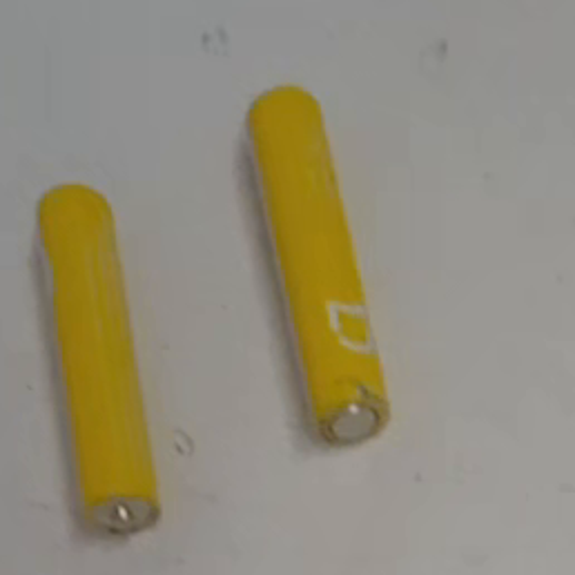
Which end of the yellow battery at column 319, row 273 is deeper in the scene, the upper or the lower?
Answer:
Upper.
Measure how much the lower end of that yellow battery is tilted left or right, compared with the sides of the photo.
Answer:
13 degrees right.
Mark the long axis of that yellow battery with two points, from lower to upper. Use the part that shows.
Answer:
column 358, row 442 and column 277, row 88
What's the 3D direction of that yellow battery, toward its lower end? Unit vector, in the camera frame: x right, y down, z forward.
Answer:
x=0.19, y=0.78, z=-0.60
